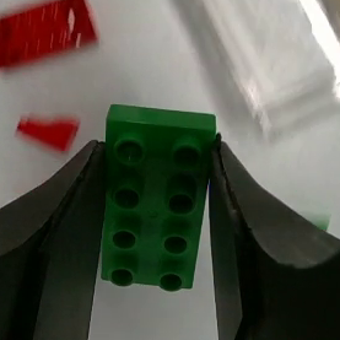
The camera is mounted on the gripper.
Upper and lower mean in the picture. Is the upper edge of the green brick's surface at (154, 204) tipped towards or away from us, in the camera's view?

Towards us

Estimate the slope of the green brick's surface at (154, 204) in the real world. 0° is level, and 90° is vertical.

22 deg

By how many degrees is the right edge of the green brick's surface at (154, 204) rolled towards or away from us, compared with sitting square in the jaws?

0 deg

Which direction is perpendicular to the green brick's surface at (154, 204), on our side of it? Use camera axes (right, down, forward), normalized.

x=-0.03, y=0.56, z=-0.83

